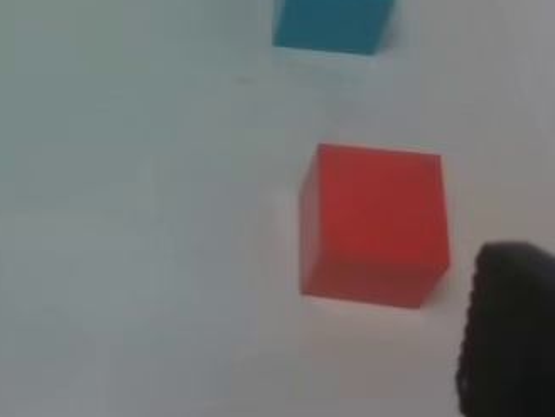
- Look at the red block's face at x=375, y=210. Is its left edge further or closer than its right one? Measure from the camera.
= Closer.
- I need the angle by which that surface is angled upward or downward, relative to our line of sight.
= 26 deg upward.
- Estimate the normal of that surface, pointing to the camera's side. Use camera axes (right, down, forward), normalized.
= [0.18, -0.43, -0.88]
